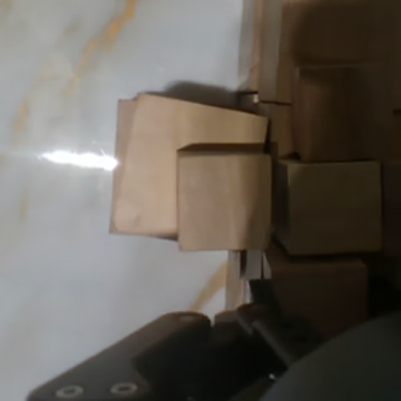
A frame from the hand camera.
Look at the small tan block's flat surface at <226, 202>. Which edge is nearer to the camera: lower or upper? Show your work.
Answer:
Normal (right, down, forward): (-0.14, 0.29, -0.95)
Result: upper
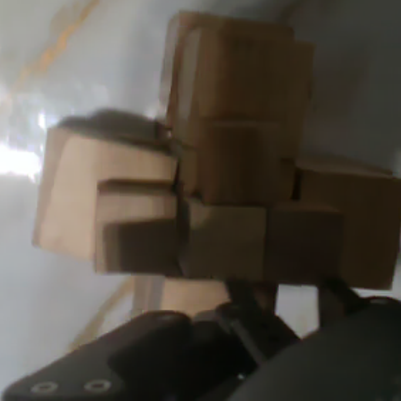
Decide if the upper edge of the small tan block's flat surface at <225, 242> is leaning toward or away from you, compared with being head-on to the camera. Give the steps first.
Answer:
Normal (right, down, forward): (0.16, 0.17, -0.97)
Result: toward
